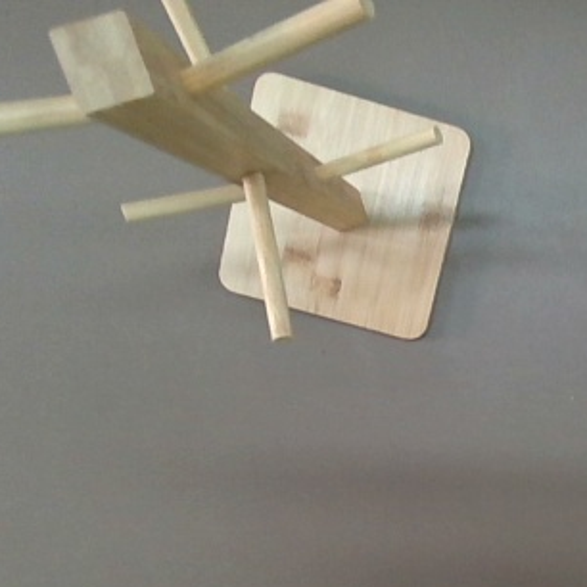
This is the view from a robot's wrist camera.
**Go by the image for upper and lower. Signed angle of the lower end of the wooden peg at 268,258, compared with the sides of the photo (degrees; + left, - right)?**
-10

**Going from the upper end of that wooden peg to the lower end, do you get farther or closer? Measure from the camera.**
closer

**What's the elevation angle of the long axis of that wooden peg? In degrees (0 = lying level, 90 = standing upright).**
20°

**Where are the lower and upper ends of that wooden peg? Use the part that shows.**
283,339 and 253,173

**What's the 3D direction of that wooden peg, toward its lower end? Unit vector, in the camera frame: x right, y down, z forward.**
(0.13, 0.90, -0.42)

